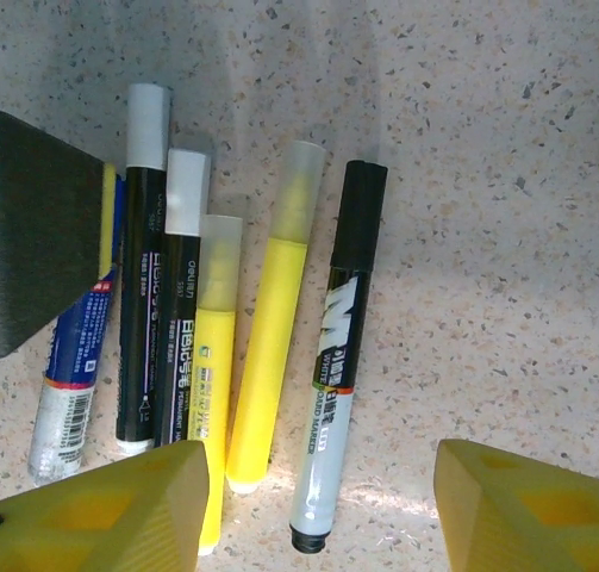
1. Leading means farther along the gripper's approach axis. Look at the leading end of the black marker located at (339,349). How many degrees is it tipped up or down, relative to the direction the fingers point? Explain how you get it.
Ends: upper (366,161); lower (309,553)
Axis, lower to upper (right, down, forward): (0.14, -0.99, -0.08)
Fingers: (0.03, -0.43, 0.90)
Result: up by 69°
